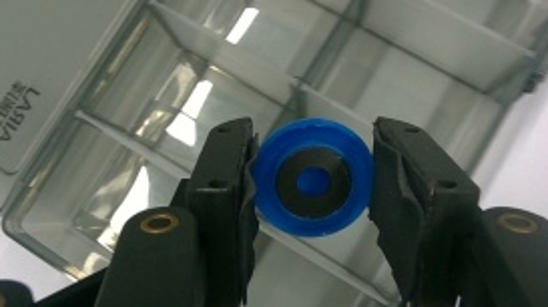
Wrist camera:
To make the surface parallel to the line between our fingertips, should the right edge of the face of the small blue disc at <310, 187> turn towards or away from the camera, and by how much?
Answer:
turn it towards the camera by 3 deg
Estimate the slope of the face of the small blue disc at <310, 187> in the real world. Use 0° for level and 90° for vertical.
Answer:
18 deg
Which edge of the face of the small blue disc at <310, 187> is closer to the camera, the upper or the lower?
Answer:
upper
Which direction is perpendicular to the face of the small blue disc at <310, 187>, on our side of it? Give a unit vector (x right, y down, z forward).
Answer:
[0.03, 0.14, -0.99]
